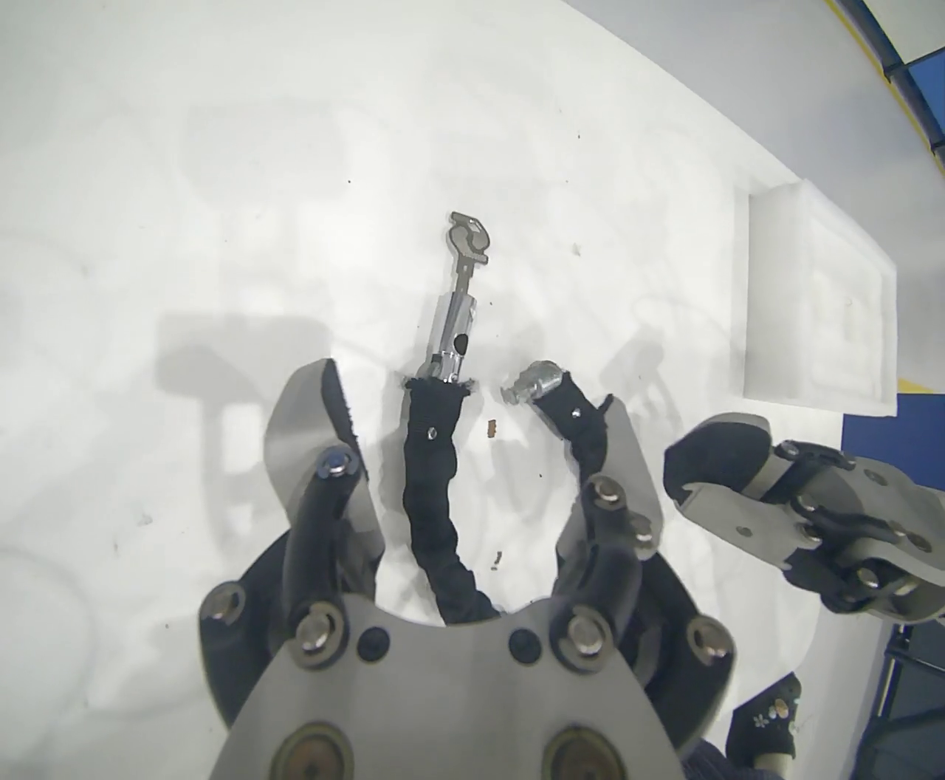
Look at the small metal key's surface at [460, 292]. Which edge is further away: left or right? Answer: The right edge.
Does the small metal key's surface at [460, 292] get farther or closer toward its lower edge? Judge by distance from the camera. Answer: Closer.
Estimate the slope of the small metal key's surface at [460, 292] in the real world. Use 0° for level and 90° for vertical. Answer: 6 deg.
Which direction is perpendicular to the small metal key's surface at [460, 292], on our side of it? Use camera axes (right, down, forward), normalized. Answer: (0.47, -0.12, -0.88)
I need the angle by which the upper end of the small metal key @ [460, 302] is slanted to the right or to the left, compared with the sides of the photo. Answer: To the right by 11 deg.
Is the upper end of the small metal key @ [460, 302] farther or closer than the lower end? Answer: Farther.
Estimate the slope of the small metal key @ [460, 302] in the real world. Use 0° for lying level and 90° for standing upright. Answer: 7 deg.
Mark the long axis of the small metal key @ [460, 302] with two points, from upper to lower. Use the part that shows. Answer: [477, 216] and [444, 381]
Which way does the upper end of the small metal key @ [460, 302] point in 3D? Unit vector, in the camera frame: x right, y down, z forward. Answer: (0.17, -0.96, 0.22)
